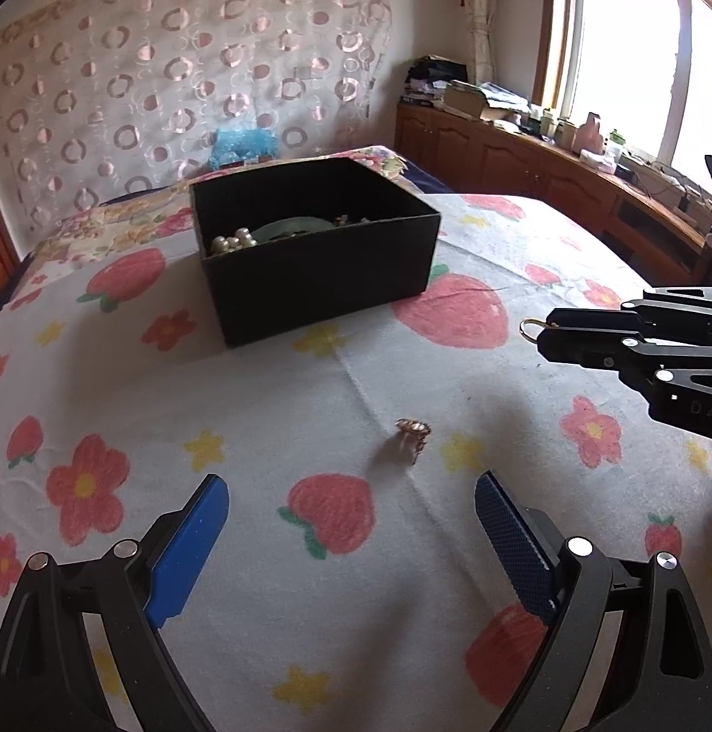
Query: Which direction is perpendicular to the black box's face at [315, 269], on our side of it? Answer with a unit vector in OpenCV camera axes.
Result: [0.43, 0.70, -0.56]
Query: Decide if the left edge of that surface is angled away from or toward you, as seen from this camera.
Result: toward
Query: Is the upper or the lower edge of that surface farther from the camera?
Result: lower
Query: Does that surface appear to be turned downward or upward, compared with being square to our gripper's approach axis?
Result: down
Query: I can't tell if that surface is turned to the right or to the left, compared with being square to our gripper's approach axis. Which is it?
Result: right
